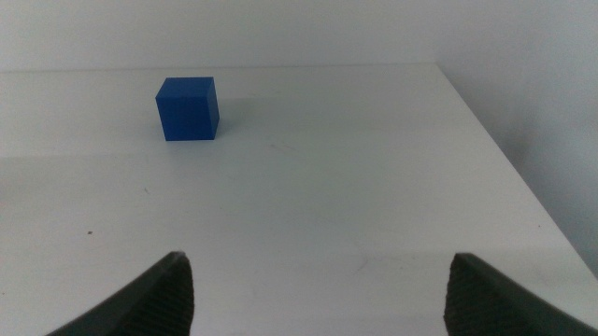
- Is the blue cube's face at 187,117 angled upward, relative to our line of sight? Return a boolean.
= False
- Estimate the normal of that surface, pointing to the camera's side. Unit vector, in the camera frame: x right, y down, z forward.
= [0.06, 0.64, -0.77]
